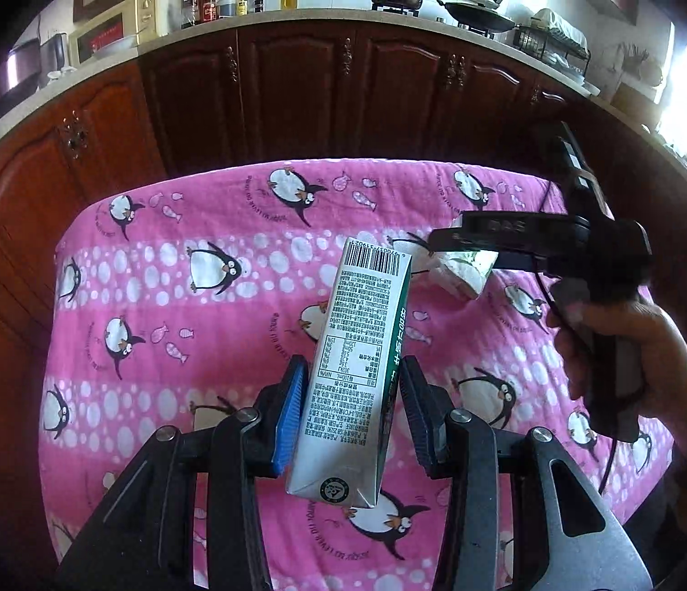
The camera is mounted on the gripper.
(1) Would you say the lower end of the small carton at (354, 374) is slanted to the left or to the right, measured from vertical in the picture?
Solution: left
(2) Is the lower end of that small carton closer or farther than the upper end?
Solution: closer
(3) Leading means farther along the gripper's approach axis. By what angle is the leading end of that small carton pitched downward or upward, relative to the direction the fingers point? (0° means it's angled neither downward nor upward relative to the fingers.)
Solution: 45° up
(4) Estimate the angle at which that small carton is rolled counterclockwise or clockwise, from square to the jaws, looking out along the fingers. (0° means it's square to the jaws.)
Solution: 13° CW
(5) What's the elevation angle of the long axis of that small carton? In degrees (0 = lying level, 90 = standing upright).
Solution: 5°
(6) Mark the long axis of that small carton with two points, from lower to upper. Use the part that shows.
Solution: (330, 504) and (376, 241)
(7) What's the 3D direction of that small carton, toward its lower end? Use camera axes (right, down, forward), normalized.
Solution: [-0.18, 0.85, -0.49]
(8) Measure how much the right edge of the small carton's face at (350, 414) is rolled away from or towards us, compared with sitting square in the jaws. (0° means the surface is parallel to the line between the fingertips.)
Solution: 2° away
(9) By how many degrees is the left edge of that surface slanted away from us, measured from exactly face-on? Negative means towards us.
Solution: -3
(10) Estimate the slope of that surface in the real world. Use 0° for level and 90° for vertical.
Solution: 3°
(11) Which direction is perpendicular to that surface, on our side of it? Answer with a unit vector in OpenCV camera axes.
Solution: [0.03, -0.52, -0.85]
